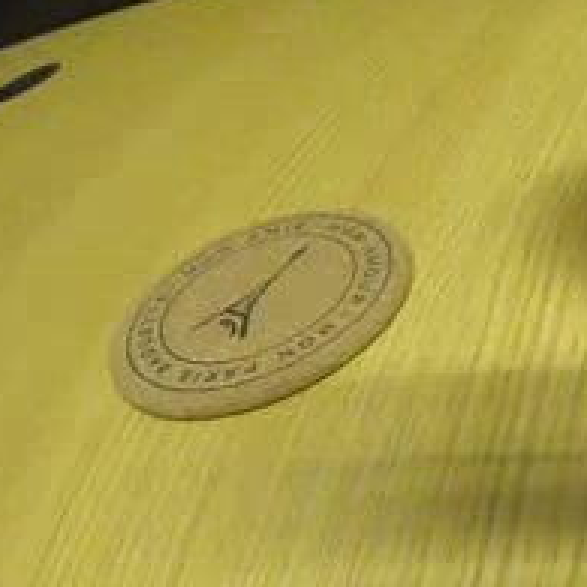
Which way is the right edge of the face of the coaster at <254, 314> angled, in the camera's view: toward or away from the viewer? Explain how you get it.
Normal (right, down, forward): x=-0.41, y=-0.71, z=-0.57
Result: Toward the viewer
